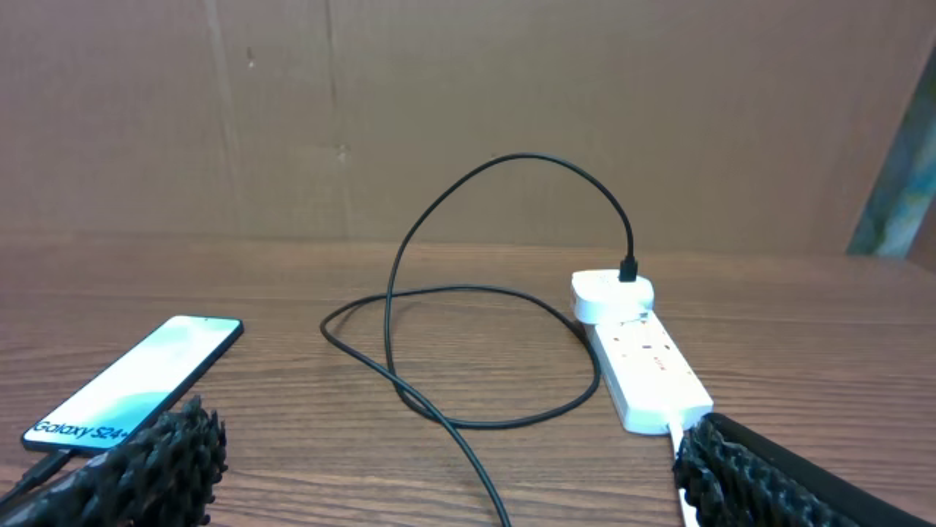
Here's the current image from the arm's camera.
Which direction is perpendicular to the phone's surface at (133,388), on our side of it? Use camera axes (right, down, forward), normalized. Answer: [0.00, -0.90, -0.44]
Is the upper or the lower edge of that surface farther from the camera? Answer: upper
